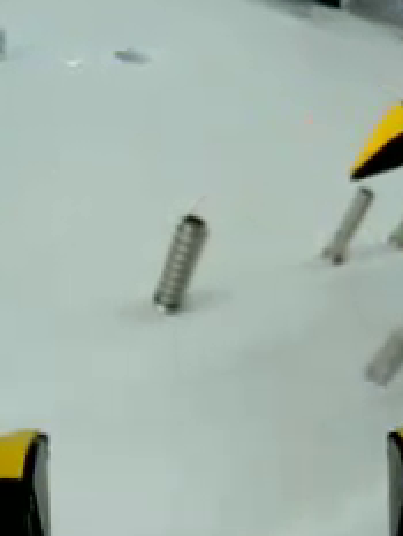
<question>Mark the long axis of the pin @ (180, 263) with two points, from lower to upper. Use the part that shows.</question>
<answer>(163, 311) and (197, 216)</answer>
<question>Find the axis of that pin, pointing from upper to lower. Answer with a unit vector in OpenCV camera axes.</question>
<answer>(-0.28, 0.71, 0.65)</answer>
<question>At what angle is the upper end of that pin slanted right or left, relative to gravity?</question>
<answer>Right by 1°</answer>
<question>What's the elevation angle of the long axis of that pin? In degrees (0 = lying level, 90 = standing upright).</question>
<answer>89°</answer>
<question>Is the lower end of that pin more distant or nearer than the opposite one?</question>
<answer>More distant</answer>
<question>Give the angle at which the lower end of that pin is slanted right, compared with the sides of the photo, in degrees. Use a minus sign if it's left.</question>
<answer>-19</answer>
